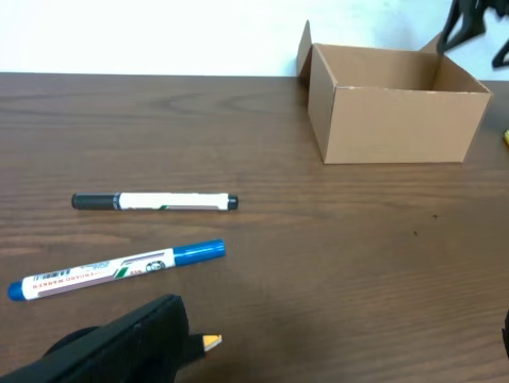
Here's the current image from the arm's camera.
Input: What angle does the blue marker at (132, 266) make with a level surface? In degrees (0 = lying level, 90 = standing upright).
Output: 0 degrees
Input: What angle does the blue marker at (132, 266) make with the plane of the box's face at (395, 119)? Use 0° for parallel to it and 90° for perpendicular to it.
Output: 11 degrees
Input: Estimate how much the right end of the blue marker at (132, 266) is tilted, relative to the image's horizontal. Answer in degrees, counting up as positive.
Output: 12
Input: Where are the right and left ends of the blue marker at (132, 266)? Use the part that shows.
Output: (224, 246) and (7, 292)
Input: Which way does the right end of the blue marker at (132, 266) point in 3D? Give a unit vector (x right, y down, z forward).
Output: x=0.97, y=-0.16, z=0.16
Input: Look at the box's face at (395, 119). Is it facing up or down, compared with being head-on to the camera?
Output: Down
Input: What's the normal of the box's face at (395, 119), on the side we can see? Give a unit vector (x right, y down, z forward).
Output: x=0.03, y=0.68, z=-0.73
